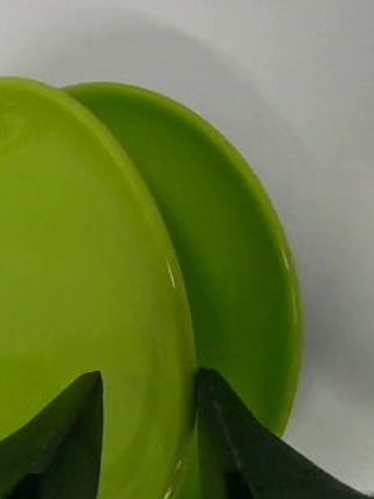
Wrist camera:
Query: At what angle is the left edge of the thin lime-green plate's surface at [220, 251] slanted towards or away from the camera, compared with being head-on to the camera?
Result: 18° away from the camera
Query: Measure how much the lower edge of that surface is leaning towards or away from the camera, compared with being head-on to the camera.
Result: 3° towards the camera
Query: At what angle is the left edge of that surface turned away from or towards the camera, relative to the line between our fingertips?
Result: 22° away from the camera
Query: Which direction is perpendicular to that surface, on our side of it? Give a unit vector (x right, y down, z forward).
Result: (-0.36, -0.06, -0.93)
